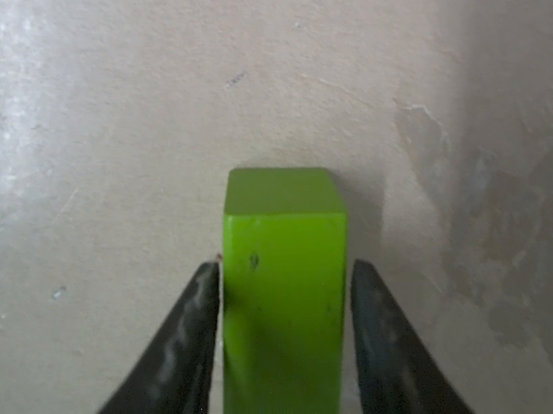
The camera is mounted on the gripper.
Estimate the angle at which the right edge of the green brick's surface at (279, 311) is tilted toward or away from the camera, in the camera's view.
Away by 5°
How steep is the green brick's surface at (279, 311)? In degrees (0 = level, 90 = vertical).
2°
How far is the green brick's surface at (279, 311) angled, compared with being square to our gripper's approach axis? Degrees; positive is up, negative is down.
21
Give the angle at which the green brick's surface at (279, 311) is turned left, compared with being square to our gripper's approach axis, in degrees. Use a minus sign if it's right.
-5
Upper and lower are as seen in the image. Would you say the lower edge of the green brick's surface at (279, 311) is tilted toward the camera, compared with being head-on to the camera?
No
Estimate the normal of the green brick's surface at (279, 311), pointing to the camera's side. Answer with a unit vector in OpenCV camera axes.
[0.07, 0.39, -0.92]
